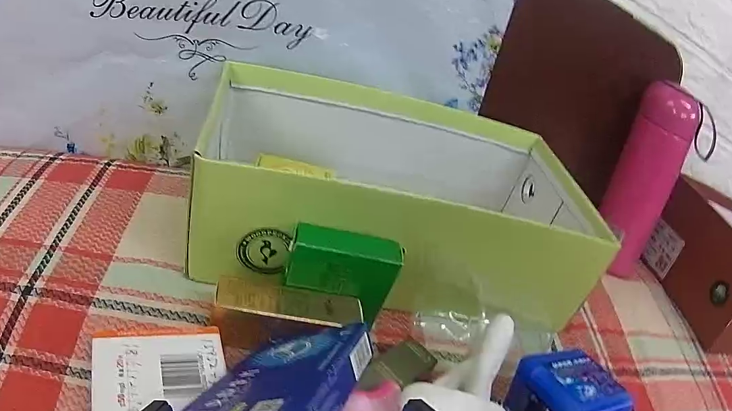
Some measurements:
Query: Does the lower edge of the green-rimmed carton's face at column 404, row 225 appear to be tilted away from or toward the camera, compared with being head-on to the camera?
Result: away from the camera
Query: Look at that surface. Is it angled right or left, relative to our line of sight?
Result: right
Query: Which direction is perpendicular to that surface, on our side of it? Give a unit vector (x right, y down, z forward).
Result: (0.10, 0.55, -0.83)
